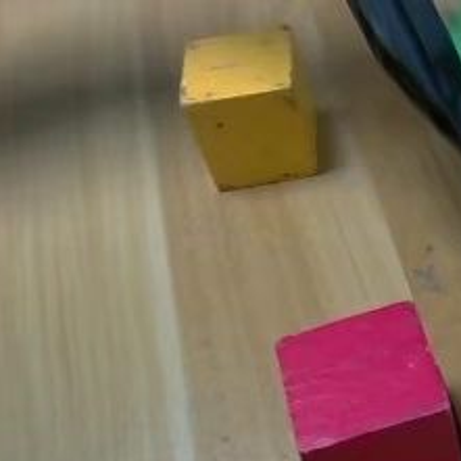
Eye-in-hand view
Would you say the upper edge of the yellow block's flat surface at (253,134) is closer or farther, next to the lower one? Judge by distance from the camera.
closer
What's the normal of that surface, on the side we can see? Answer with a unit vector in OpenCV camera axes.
(0.01, 0.61, -0.79)
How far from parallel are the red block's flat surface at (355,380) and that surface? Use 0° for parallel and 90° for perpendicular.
87 degrees
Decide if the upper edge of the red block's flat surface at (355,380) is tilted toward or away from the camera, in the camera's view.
away
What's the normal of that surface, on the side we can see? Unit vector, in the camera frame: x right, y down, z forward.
(-0.30, -0.72, -0.62)
